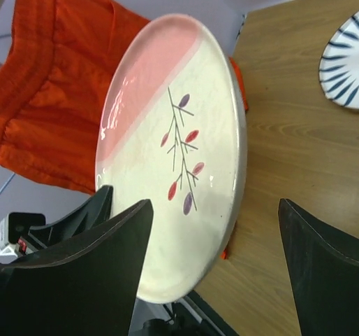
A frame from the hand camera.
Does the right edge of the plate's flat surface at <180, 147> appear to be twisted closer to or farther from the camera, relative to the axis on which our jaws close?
Closer.
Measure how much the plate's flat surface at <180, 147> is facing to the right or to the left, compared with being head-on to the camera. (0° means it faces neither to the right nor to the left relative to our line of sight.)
58° left.
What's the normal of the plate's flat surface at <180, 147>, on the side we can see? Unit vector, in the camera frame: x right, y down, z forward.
[-0.85, -0.06, -0.53]
